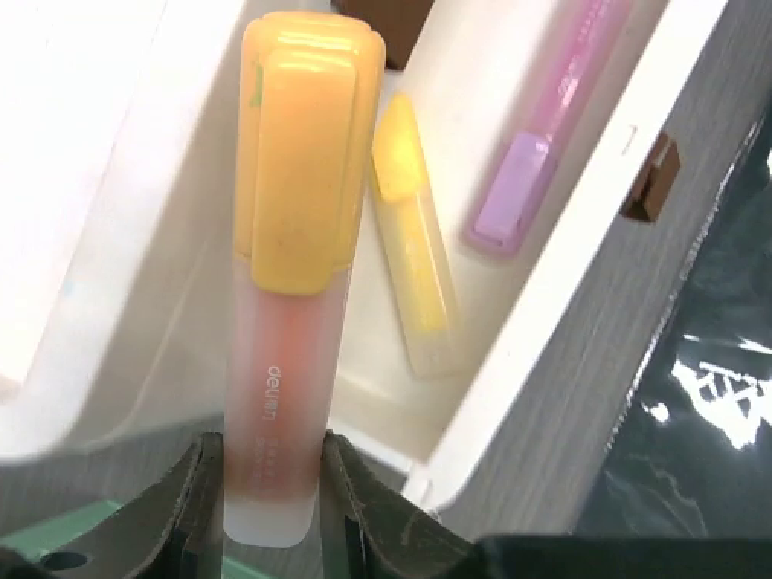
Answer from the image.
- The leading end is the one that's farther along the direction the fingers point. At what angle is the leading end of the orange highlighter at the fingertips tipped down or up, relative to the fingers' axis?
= Up by 72 degrees.
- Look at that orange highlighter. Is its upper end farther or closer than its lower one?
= Closer.
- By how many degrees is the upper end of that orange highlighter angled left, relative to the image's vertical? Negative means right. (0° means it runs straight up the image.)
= -6
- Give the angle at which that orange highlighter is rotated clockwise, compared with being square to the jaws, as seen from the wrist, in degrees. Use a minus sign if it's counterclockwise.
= 5
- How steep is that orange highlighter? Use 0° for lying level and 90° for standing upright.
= 25 degrees.
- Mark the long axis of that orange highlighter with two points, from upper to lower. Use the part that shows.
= 316,13 and 260,545
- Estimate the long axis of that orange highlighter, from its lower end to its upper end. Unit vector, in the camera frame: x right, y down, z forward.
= (0.17, -0.90, -0.40)
